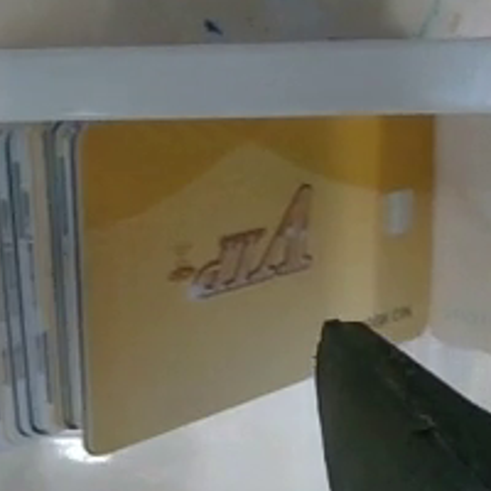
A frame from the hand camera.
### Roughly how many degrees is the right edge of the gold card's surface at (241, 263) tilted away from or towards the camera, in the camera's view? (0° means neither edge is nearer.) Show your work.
Normal (right, down, forward): [0.68, 0.21, -0.70]
Result: Away from the camera by 44 degrees.

